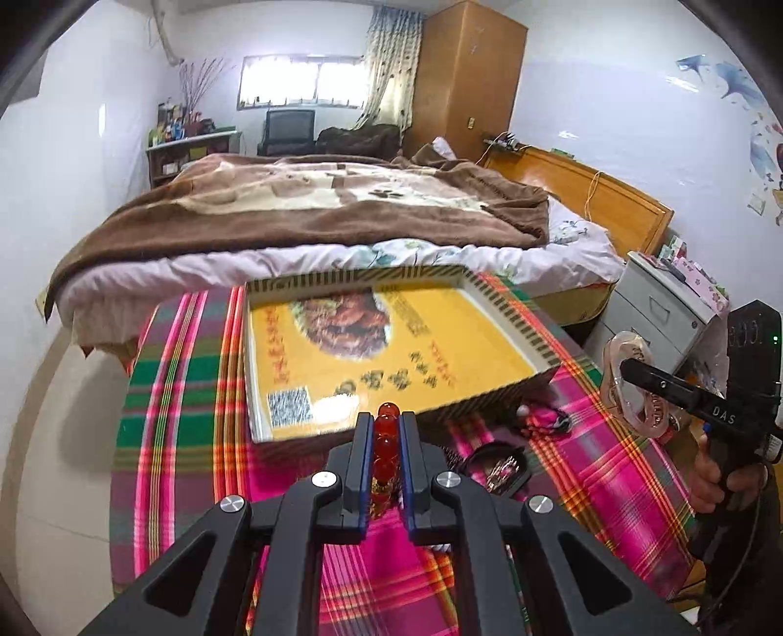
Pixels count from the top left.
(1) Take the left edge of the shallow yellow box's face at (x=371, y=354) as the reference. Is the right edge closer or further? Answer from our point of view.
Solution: Further
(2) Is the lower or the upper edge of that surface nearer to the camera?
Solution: Lower
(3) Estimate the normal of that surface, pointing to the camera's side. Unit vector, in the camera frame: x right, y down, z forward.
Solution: (0.15, -0.79, -0.59)
